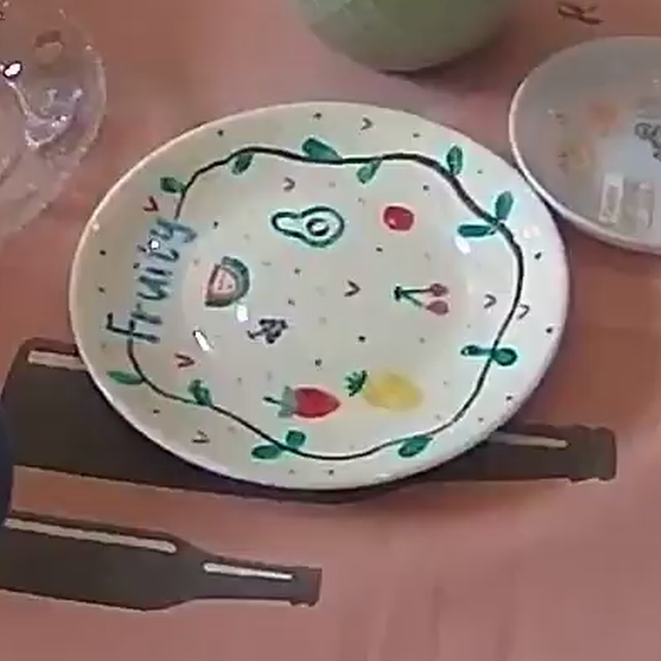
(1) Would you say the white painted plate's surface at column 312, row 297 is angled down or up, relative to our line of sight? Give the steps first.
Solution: Normal (right, down, forward): (-0.02, -0.60, -0.80)
Result: Up
